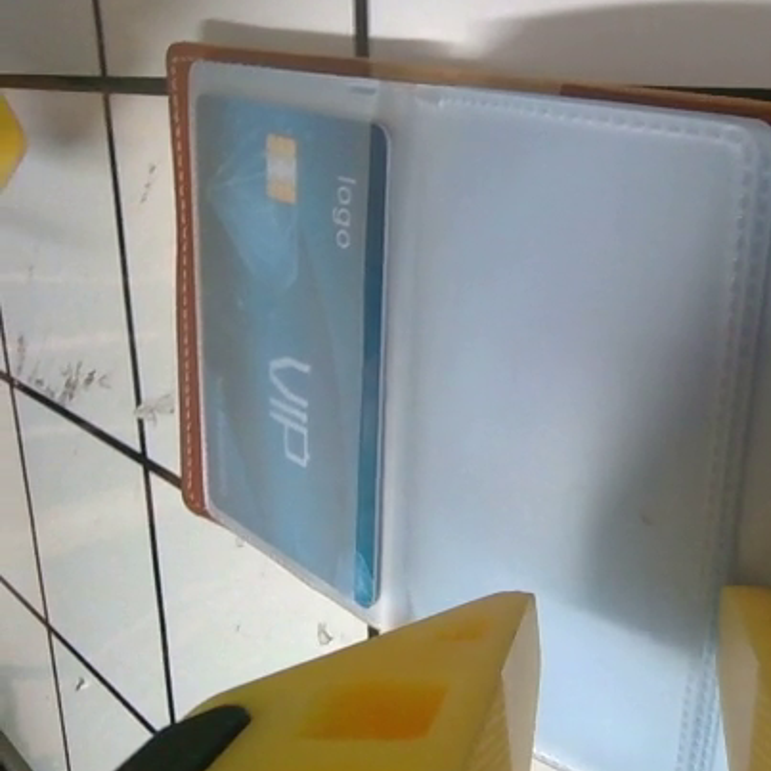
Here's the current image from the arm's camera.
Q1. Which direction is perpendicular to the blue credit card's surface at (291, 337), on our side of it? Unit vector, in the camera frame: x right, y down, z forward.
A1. (-0.79, 0.20, -0.58)

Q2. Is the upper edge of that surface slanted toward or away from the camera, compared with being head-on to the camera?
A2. Toward the camera.

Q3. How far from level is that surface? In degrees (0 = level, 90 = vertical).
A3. 2°.

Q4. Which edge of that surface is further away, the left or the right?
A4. The left edge.

